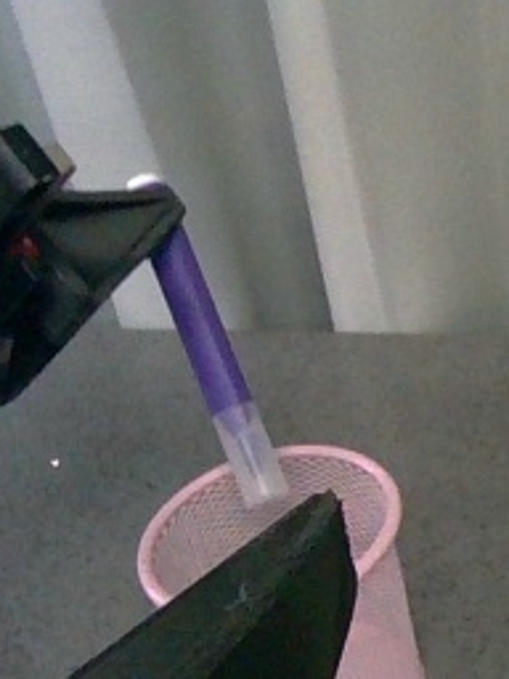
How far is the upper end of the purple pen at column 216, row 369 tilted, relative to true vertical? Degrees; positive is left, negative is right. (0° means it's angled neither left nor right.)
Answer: 5
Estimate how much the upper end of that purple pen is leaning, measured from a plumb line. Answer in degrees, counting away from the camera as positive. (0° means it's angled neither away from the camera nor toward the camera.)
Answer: 15
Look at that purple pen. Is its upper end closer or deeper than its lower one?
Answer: closer
